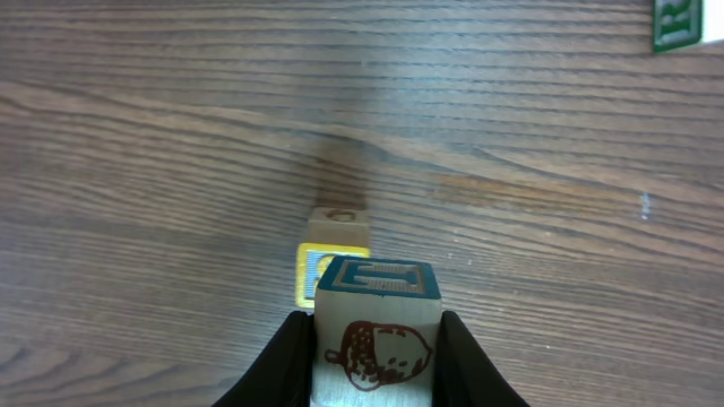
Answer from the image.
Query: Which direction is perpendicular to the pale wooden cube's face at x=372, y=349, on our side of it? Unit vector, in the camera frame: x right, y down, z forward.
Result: x=-0.05, y=-0.06, z=-1.00
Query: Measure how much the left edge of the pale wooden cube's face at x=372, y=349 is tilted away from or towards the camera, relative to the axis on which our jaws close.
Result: 3° away from the camera
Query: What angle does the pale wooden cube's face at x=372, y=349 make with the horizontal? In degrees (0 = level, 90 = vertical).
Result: 17°
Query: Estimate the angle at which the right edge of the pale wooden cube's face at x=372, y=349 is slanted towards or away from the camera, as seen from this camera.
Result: 2° towards the camera
